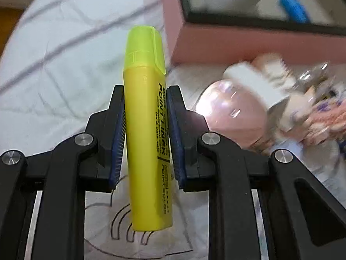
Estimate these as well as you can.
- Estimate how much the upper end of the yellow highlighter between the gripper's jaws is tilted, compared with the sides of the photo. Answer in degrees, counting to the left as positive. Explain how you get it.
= Ends: upper (142, 25); lower (154, 230)
Result: 3
